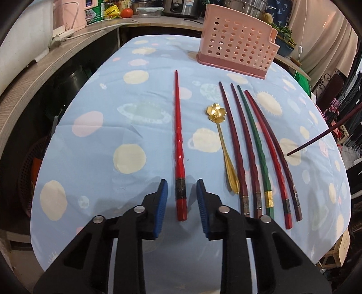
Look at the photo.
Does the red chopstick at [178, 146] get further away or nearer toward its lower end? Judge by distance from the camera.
Nearer

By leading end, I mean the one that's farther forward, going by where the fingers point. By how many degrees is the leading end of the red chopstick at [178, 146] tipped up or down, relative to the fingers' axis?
44° up

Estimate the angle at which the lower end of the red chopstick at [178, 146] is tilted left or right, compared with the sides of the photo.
2° right

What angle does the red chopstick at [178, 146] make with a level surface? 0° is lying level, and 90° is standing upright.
0°

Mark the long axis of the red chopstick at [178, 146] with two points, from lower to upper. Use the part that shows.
[181, 221] and [176, 70]

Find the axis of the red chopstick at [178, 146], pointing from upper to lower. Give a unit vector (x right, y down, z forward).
[0.04, 0.86, -0.51]

